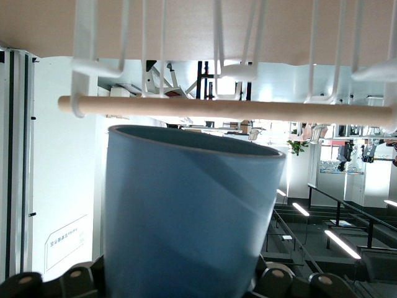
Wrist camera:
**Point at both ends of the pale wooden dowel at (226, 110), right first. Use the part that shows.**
(393, 117) and (79, 104)

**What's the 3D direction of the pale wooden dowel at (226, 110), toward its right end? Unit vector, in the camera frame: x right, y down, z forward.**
(0.99, 0.06, -0.13)

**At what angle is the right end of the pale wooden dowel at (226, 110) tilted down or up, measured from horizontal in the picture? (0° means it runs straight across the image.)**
down by 2 degrees

